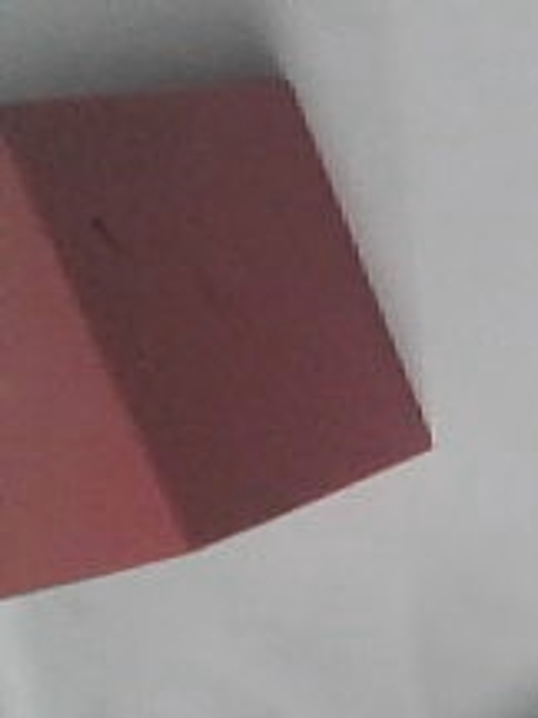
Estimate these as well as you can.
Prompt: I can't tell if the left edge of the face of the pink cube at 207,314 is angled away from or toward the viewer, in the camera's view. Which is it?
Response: toward the viewer

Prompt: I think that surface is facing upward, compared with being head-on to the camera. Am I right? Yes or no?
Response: yes

